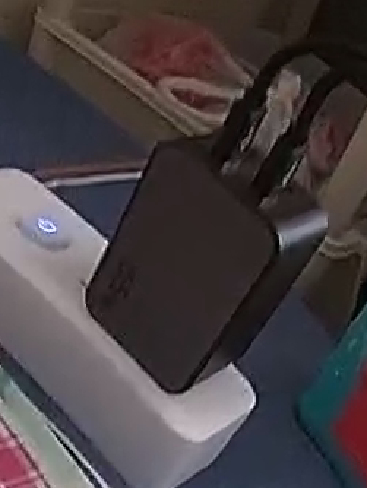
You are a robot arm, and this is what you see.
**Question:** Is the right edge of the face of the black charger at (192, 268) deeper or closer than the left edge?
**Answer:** closer

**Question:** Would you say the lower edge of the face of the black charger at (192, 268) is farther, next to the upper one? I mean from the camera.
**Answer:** yes

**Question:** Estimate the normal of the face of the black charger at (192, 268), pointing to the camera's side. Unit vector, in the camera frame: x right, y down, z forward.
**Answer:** x=-0.49, y=0.28, z=-0.83

